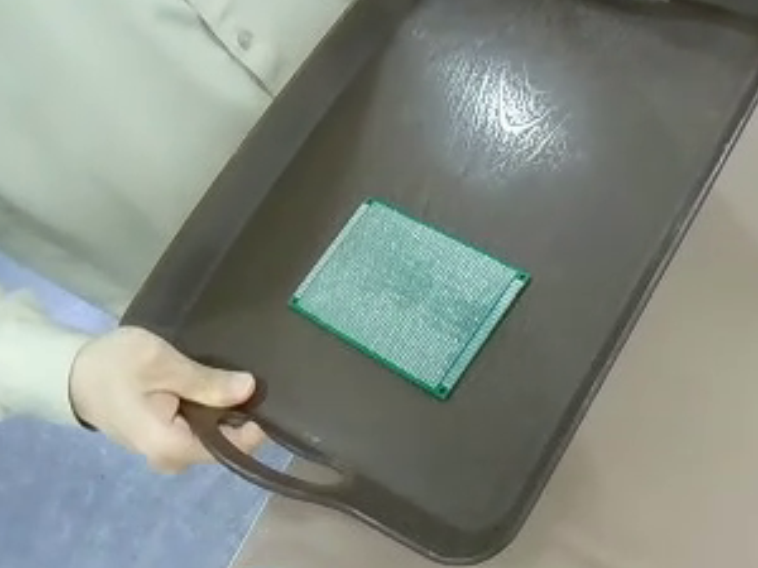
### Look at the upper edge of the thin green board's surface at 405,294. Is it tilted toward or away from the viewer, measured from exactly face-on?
away from the viewer

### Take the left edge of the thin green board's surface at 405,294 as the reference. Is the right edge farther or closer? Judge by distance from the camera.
closer

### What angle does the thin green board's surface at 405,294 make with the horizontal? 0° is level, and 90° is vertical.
5 deg

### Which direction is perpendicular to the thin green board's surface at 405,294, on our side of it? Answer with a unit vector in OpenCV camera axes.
[-0.42, -0.44, -0.79]

